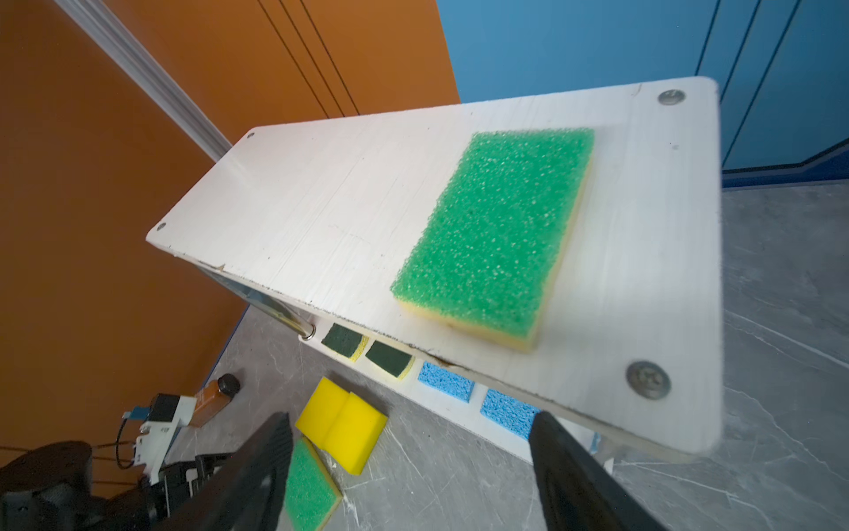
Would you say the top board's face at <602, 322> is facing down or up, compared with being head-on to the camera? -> up
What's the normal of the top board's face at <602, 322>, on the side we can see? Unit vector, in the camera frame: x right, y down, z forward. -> [-0.34, -0.57, -0.75]
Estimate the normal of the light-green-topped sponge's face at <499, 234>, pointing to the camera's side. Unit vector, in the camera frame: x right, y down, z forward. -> [-0.36, -0.56, -0.75]
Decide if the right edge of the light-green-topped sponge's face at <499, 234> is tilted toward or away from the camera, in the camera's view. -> toward
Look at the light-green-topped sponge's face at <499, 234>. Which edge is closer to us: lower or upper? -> lower
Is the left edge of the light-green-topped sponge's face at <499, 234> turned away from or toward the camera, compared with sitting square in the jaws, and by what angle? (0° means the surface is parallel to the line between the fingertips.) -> 23 degrees away
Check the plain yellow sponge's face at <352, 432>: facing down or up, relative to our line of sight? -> up
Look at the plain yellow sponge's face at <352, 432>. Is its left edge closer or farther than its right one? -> farther
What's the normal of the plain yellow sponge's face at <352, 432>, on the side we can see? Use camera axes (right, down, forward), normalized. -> [-0.35, -0.56, -0.75]
